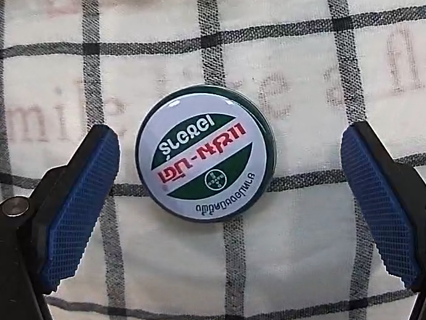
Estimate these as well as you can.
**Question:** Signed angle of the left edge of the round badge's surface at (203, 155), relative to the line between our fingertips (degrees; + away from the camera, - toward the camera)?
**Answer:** 5

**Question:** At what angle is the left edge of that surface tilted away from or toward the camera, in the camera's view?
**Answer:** away from the camera by 9°

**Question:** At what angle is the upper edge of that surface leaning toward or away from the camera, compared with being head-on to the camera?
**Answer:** toward the camera by 6°

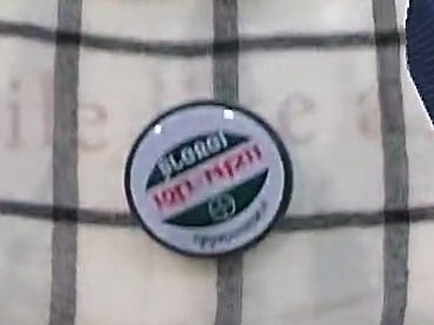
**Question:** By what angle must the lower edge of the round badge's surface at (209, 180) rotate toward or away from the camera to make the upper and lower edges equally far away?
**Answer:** turn it toward the camera by 2°

